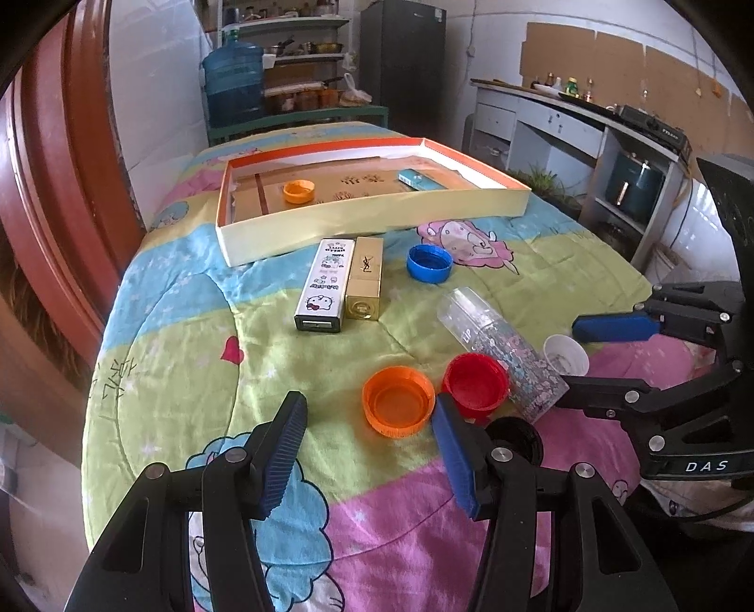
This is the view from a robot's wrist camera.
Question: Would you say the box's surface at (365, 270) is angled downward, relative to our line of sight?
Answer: No

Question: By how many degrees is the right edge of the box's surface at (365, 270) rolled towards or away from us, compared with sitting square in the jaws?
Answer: 2° towards us

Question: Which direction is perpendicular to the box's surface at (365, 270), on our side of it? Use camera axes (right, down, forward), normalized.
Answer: (0.00, -0.70, -0.71)

